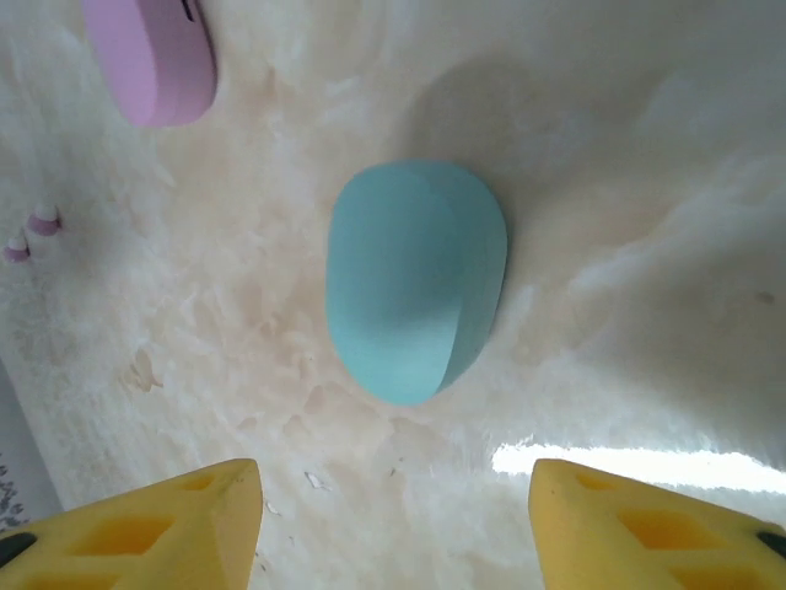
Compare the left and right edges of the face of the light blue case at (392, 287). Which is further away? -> Left
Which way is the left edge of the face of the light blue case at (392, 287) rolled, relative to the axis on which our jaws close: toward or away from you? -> Away
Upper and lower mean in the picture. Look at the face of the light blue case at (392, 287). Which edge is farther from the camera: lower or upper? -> Lower
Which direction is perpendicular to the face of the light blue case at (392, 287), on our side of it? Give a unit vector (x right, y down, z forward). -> [-0.63, 0.27, -0.73]
